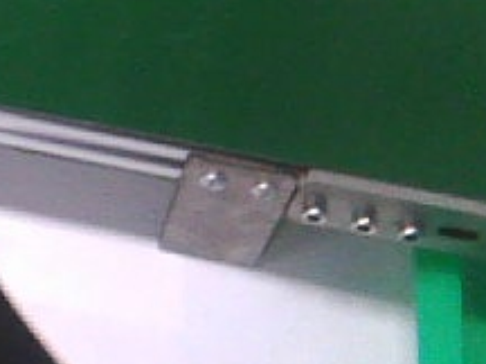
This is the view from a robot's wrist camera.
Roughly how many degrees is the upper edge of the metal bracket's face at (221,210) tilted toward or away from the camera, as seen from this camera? toward by 61°
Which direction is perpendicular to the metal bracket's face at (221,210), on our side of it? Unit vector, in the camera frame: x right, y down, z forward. [-0.07, 0.86, -0.51]
